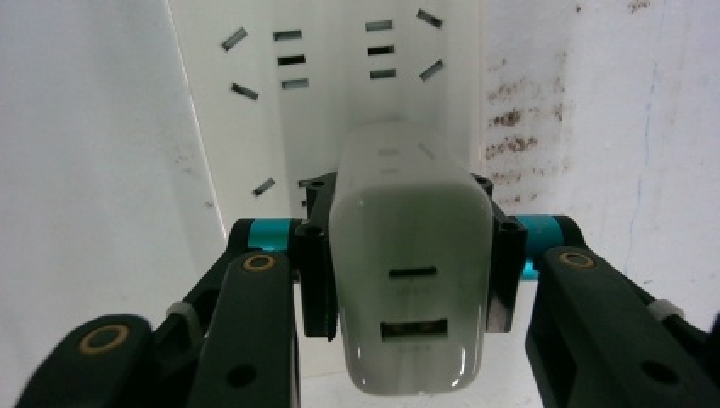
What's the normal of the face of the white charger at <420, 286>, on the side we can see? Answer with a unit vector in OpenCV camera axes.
x=0.03, y=0.31, z=-0.95
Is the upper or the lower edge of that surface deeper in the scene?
The lower edge
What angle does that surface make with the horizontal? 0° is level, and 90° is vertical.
4°
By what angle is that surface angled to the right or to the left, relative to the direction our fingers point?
To the right by 1°
